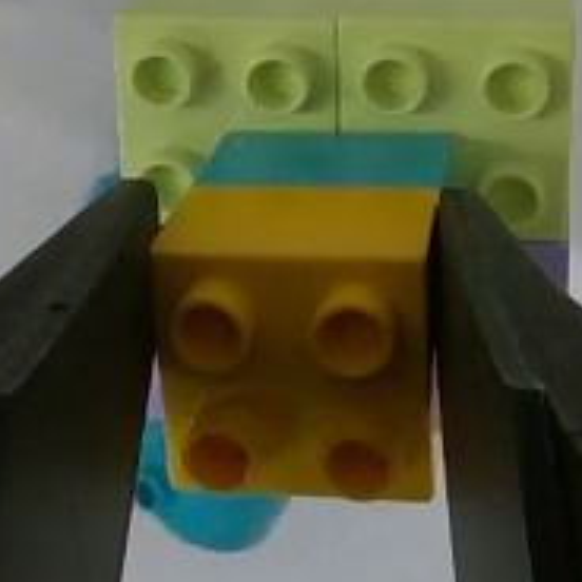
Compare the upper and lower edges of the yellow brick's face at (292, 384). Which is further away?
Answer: the lower edge
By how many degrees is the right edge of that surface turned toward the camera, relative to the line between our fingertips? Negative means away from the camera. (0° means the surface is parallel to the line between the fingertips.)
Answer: 7
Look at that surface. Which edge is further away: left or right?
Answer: the left edge
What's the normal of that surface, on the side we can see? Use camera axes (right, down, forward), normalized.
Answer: x=-0.16, y=0.46, z=-0.87
